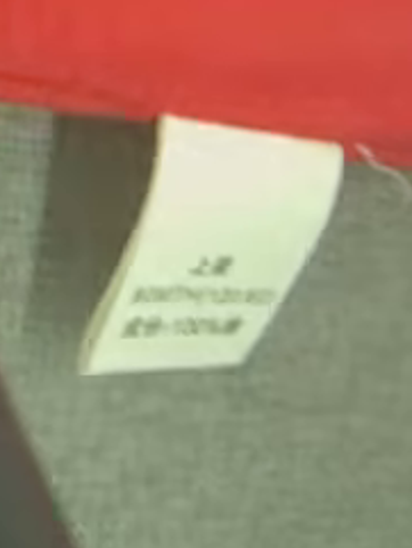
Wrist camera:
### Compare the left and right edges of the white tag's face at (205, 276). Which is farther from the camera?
the right edge

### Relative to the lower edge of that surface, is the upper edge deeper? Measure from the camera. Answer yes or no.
no

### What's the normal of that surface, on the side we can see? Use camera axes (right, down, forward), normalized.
[0.62, 0.48, -0.62]

